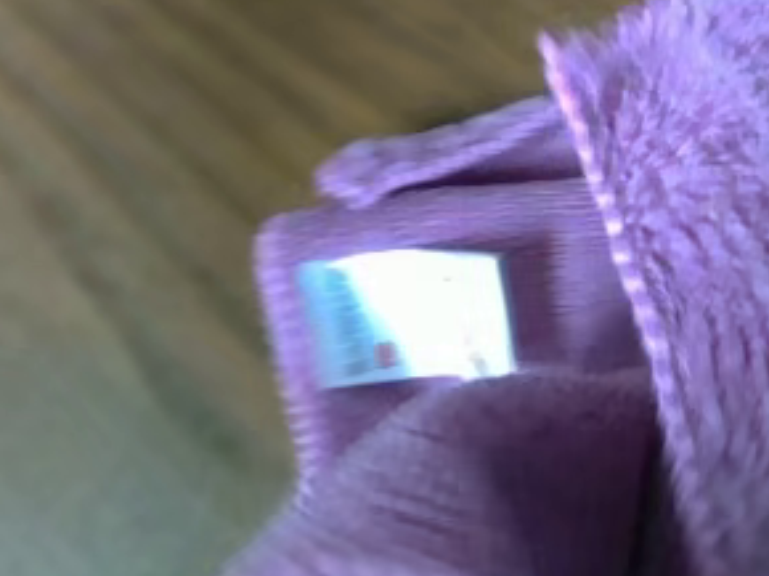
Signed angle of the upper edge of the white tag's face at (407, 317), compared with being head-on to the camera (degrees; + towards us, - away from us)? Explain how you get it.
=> Normal (right, down, forward): (-0.40, -0.03, -0.91)
Result: 0
